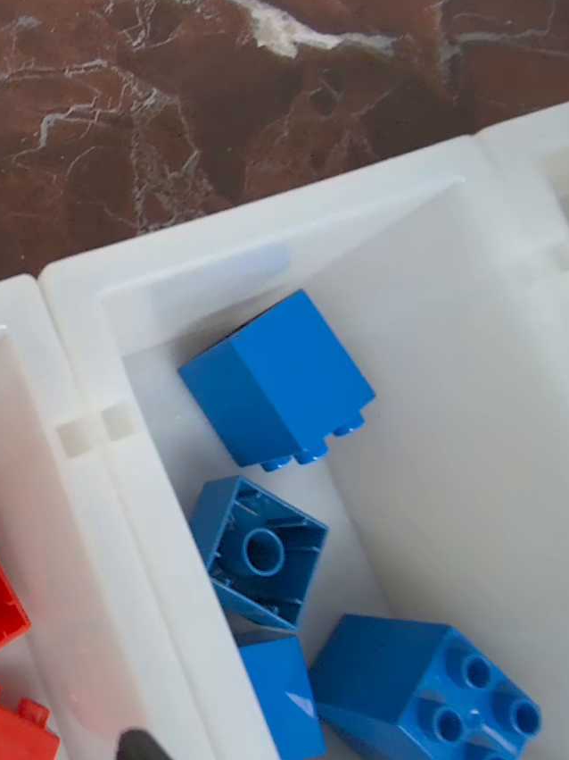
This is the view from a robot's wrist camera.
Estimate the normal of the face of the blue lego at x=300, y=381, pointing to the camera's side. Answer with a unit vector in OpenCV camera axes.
x=0.55, y=-0.25, z=-0.80
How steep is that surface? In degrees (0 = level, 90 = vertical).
2°.
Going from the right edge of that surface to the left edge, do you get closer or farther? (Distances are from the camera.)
Closer.
